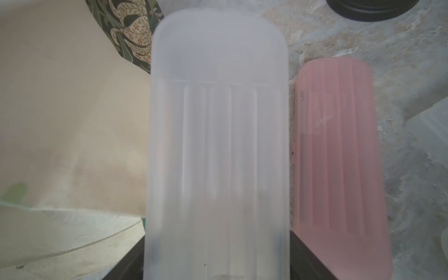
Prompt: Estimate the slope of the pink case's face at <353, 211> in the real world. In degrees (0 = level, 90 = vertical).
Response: 0°

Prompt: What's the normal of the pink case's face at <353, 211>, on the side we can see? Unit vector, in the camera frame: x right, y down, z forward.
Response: [-0.11, -0.25, -0.96]

